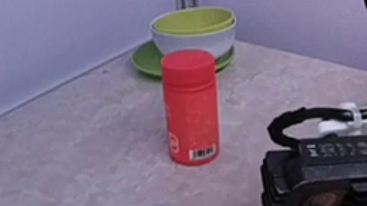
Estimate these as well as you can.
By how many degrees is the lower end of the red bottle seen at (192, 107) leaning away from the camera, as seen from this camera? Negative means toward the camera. 27
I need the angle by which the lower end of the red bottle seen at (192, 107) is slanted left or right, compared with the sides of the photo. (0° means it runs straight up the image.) right by 5°
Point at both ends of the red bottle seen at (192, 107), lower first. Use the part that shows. (197, 163) and (187, 51)
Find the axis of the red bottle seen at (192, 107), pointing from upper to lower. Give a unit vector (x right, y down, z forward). (0.09, 0.90, 0.43)
